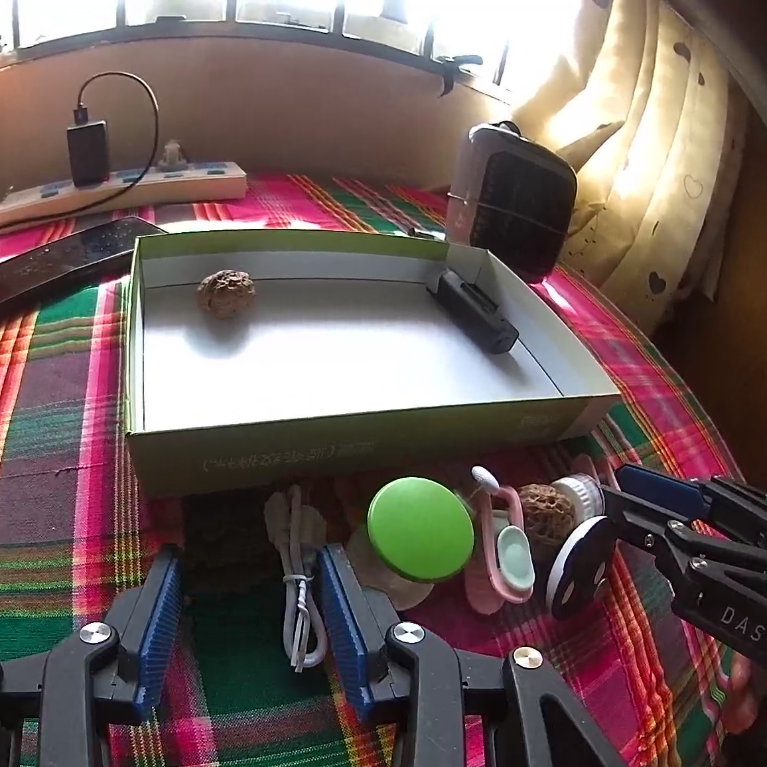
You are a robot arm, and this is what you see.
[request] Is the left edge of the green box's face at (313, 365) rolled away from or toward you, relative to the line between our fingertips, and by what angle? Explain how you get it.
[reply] Normal (right, down, forward): x=0.30, y=-0.71, z=-0.64
Line between the fingertips: x=0.94, y=0.04, z=0.33
Result: Toward me by 2°.
